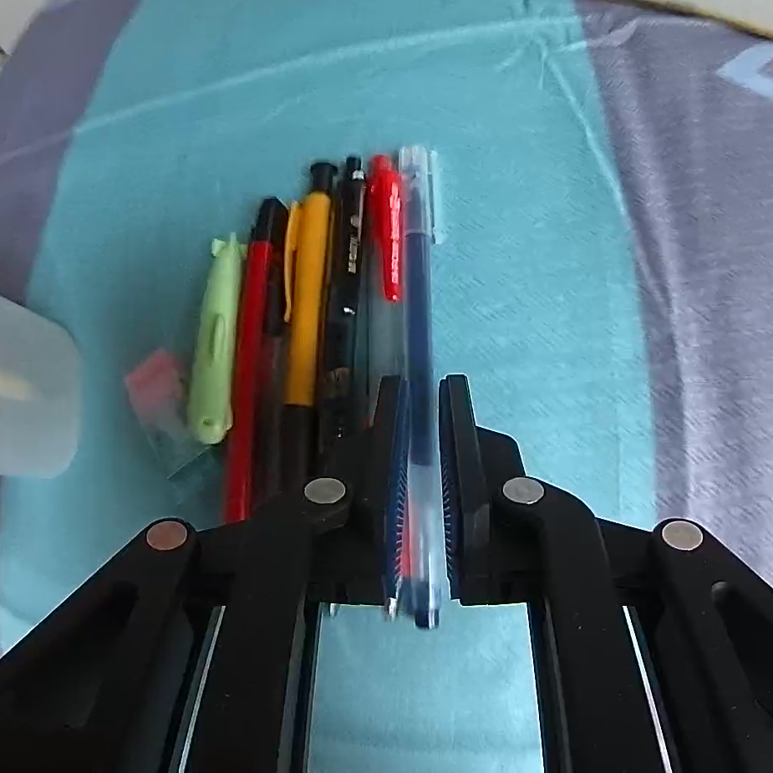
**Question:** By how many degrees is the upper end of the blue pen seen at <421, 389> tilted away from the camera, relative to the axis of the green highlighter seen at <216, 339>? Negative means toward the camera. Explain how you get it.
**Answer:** Ends: upper <414, 147>; lower <429, 628>
Axis, lower to upper (right, down, forward): x=-0.01, y=-0.98, z=0.19
Other ends: upper <231, 234>; lower <206, 444>
Other axis, lower to upper: x=-0.02, y=-0.96, z=0.27
Result: -4

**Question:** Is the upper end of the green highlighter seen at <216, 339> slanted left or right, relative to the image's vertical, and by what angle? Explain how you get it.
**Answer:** Ends: upper <231, 234>; lower <206, 444>
Result: Right by 7°.

